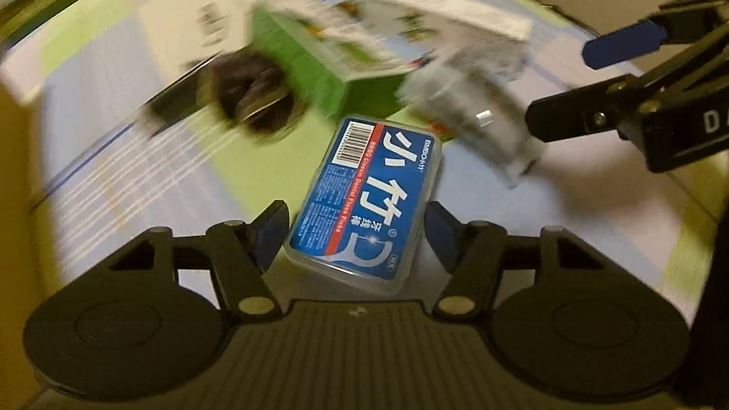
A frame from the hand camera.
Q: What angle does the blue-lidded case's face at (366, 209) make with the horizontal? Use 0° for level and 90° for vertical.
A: 4 deg
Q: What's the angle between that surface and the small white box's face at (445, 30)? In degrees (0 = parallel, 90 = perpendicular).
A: 90 deg
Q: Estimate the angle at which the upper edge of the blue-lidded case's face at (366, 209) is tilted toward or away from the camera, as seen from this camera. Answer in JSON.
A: {"direction": "away", "degrees": 22}
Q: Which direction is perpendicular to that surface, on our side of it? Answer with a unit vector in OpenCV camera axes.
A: [0.04, -0.39, -0.92]
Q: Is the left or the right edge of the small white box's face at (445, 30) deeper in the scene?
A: the left edge
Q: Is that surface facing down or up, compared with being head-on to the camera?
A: down
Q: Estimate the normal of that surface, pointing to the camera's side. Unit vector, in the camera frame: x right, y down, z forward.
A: [-0.48, 0.80, -0.36]
